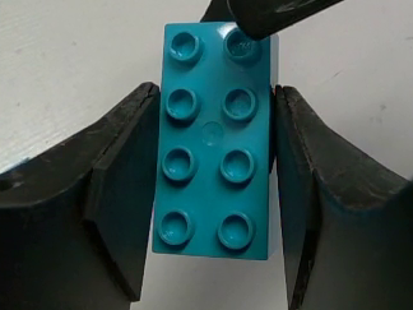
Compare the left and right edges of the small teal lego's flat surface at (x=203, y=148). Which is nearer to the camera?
right
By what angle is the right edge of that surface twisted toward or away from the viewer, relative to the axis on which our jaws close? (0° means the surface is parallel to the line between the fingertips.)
6 degrees toward
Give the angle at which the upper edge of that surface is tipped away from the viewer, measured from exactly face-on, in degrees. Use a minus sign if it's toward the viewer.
2
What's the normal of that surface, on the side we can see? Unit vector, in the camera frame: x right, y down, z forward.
x=-0.17, y=-0.03, z=-0.99
